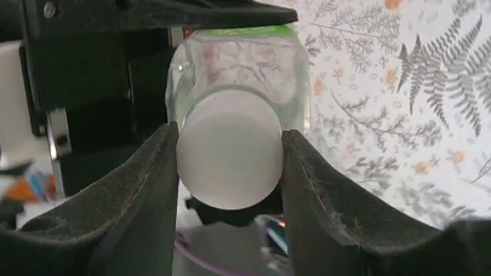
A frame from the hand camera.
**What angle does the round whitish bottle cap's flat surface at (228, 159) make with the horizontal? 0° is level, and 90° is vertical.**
63 degrees

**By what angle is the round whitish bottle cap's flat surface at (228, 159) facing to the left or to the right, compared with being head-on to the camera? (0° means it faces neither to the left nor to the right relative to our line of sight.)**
0 degrees

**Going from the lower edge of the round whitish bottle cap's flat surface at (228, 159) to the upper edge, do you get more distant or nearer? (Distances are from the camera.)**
Nearer

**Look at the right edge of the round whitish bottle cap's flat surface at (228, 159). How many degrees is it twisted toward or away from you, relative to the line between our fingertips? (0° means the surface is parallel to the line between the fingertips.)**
Away by 1 degree

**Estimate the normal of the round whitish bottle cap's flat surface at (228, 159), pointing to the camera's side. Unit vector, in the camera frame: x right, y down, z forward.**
[0.03, 0.30, -0.95]

